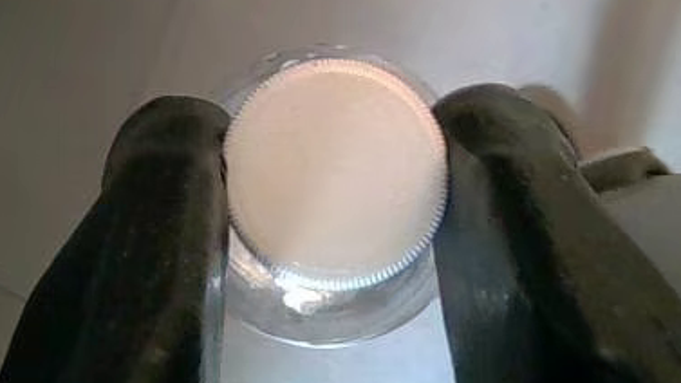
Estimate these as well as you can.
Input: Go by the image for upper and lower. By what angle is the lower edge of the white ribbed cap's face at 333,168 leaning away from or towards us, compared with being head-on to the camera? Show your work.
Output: Normal (right, down, forward): x=0.04, y=-0.10, z=-0.99
Result: Towards by 8 deg
